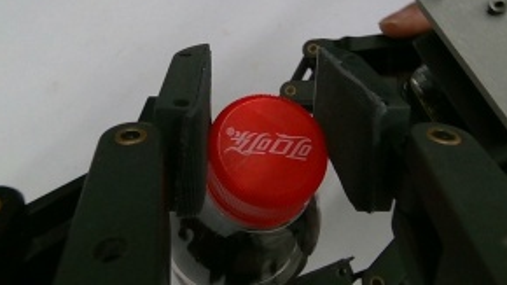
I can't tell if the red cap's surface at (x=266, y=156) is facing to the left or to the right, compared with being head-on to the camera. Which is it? right
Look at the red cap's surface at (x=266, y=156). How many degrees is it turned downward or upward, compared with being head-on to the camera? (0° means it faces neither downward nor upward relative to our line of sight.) 19° up
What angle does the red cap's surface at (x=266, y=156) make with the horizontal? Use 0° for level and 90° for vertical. 7°
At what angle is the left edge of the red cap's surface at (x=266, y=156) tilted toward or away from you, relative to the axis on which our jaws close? 8° toward
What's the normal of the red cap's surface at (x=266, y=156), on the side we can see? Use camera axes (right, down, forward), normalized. x=0.18, y=-0.36, z=-0.92
